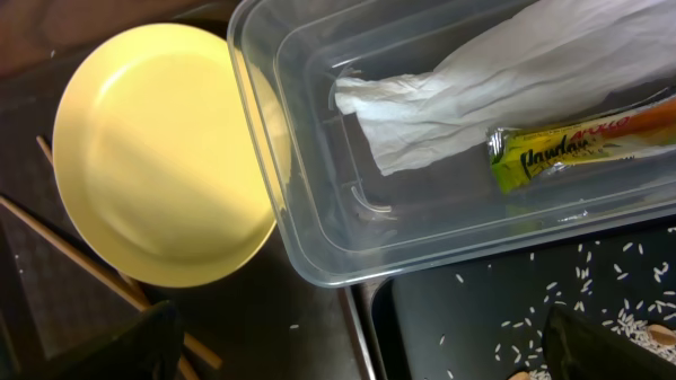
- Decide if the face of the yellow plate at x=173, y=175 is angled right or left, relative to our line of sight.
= left
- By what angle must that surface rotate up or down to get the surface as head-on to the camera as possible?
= turn it 3° up
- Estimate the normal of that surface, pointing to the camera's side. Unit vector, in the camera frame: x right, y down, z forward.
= x=-0.20, y=0.08, z=-0.98
